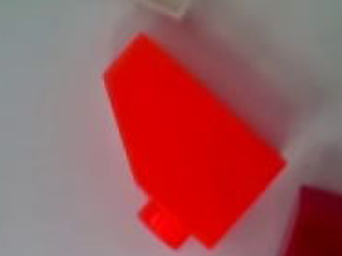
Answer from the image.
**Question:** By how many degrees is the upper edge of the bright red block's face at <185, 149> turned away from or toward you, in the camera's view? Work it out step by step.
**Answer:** Normal (right, down, forward): [-0.04, 0.03, -1.00]
Result: 3° toward me

